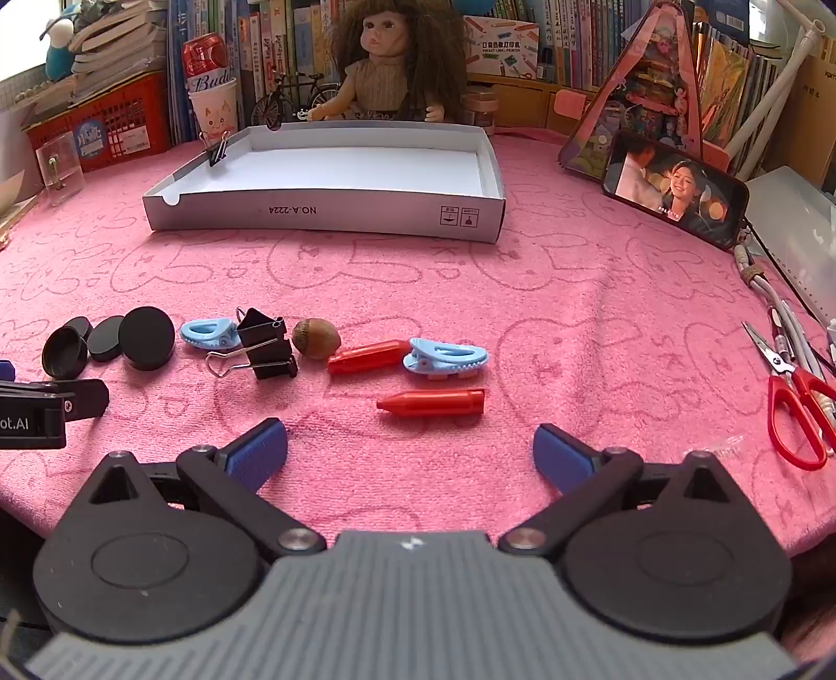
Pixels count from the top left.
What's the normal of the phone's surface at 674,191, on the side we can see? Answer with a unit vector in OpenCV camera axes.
[-0.55, 0.27, -0.79]
